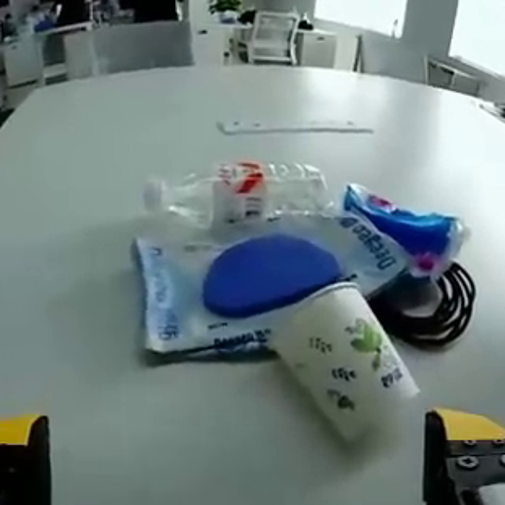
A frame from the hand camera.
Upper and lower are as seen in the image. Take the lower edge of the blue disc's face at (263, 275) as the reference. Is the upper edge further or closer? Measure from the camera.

Further.

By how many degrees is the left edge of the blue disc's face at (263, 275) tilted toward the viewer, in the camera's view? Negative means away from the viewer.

2

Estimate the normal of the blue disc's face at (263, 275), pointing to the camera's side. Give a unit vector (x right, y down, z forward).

x=0.00, y=-0.74, z=-0.67

